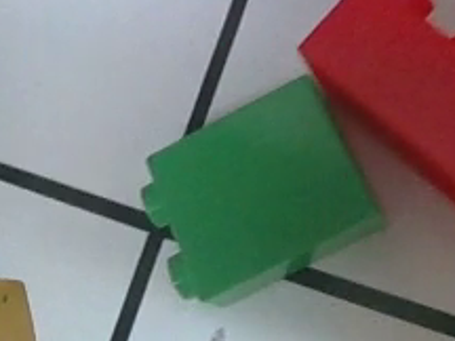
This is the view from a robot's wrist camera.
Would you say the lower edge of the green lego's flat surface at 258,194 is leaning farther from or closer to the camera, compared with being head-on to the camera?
Closer.

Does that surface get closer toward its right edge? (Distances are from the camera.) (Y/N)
Y

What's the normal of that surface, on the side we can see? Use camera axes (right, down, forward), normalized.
[-0.30, -0.19, -0.94]

